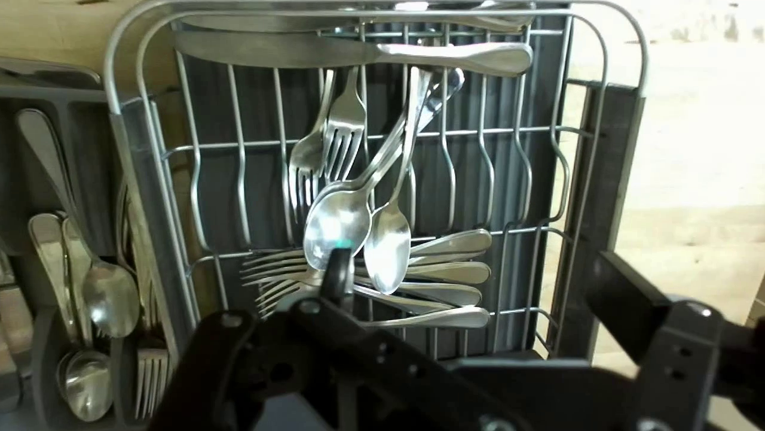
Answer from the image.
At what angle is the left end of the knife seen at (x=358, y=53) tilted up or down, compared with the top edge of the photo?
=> Up by 2 degrees
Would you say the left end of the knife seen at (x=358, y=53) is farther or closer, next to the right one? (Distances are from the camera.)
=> Closer
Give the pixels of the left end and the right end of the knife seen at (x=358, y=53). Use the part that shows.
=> (x=175, y=46) and (x=531, y=60)
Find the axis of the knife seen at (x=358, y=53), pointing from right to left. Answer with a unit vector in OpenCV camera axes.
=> x=-0.98, y=0.03, z=-0.18
